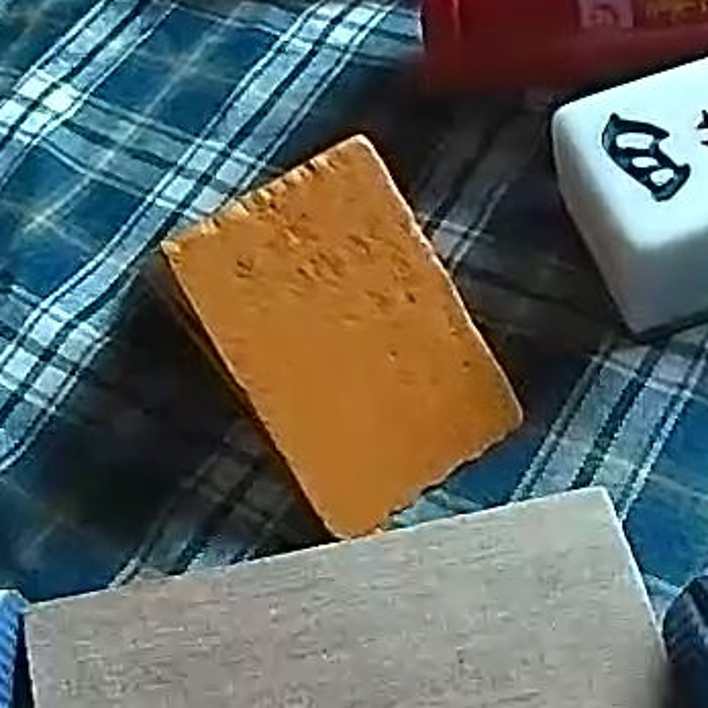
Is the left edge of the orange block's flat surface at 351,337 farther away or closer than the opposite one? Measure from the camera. Closer.
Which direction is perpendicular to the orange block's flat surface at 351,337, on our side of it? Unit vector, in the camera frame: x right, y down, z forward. (0.24, -0.02, -0.97)
